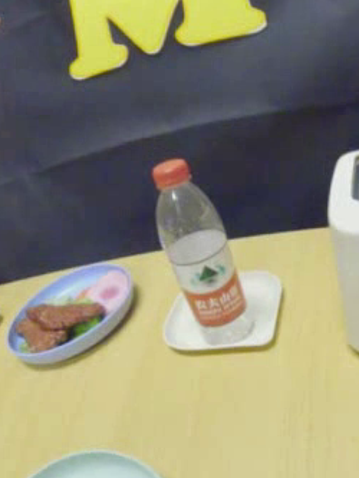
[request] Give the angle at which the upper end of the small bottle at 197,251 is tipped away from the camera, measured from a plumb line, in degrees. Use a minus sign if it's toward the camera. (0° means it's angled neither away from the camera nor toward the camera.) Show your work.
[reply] Ends: upper 167,160; lower 232,342
Axis, lower to upper (right, down, forward): (-0.31, -0.90, -0.31)
Up: (-0.30, -0.86, -0.40)
Result: 6
